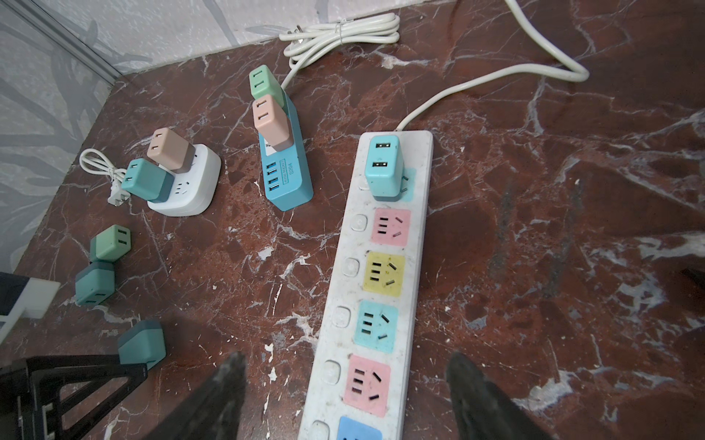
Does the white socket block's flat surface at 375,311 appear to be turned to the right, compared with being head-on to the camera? No.
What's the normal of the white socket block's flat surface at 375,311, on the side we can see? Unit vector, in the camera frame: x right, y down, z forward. [-0.28, -0.35, -0.90]
